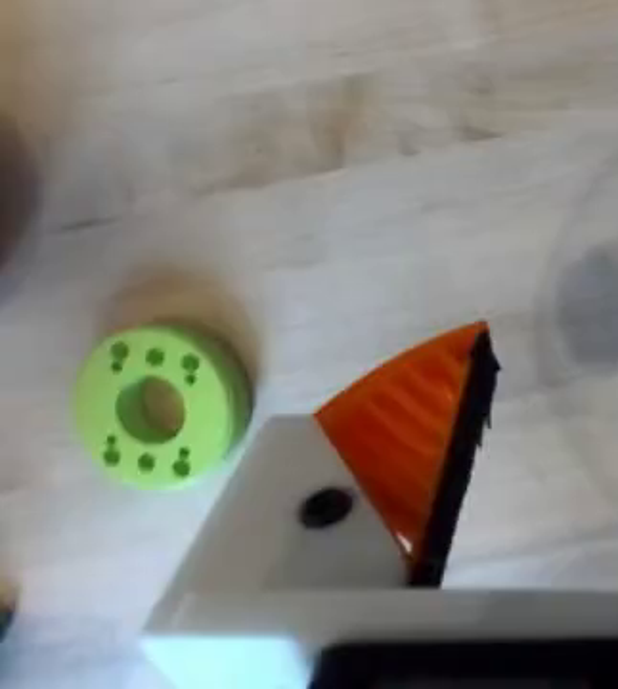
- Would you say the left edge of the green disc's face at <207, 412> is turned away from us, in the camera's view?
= yes
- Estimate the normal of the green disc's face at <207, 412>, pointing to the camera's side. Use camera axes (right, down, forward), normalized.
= [-0.42, 0.05, -0.91]
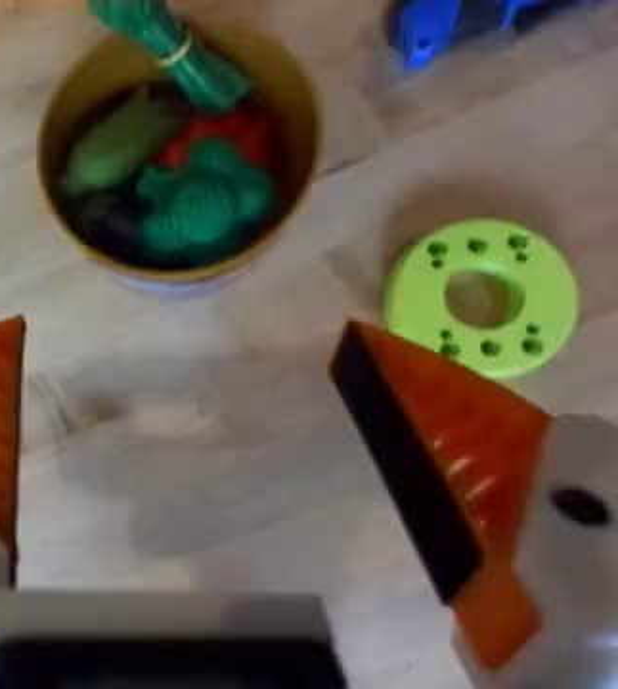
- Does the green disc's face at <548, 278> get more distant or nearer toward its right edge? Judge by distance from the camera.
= more distant
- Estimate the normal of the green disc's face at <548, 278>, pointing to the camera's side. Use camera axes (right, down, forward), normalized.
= [0.15, -0.21, -0.97]
